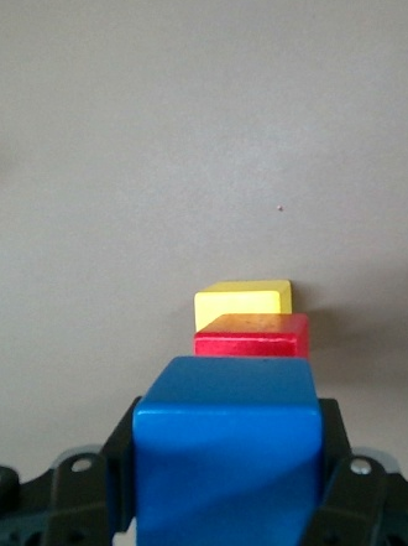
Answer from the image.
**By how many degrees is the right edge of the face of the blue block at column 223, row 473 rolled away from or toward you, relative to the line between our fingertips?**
toward by 2 degrees

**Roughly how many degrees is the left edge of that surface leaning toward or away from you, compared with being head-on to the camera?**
away by 7 degrees

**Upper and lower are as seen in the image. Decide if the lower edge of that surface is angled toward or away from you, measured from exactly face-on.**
away

